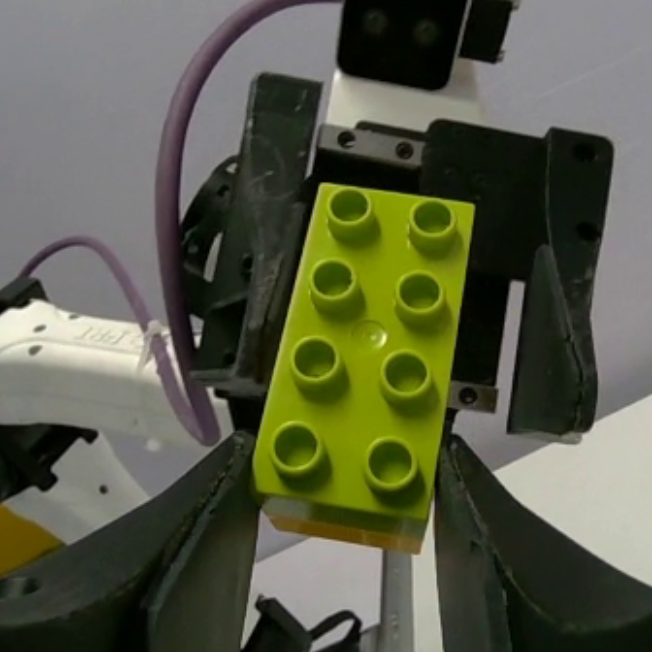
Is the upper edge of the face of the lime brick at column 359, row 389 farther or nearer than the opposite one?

Farther

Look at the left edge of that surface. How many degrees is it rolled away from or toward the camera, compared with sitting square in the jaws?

4 degrees toward

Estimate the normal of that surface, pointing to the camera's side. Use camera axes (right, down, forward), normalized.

x=0.01, y=-0.44, z=-0.90

